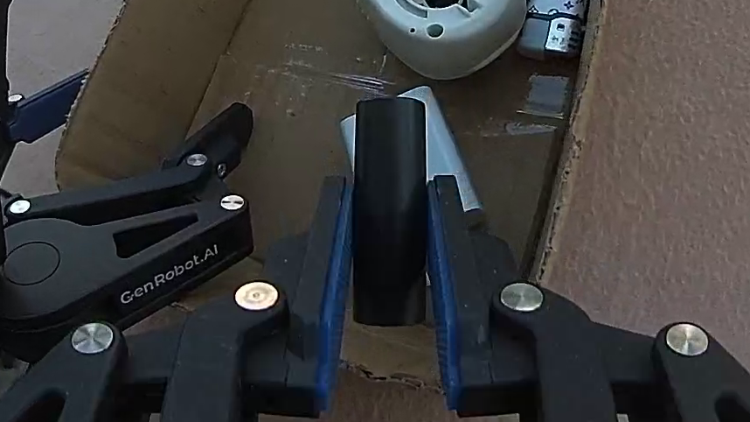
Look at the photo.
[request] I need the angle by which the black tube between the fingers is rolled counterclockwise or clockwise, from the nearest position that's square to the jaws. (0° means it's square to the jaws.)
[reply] 0 degrees
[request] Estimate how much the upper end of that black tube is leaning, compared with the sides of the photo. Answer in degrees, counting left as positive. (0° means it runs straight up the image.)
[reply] 0
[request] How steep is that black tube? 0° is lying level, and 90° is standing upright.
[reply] 11 degrees
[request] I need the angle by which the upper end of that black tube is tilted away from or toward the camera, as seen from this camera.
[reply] Toward by 1 degree
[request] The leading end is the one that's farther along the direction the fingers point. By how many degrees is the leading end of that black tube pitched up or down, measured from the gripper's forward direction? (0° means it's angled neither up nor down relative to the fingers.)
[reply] Up by 59 degrees
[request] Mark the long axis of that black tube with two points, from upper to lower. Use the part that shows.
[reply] <389, 97> and <387, 325>
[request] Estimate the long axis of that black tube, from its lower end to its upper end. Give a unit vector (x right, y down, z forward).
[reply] (0.01, -1.00, -0.01)
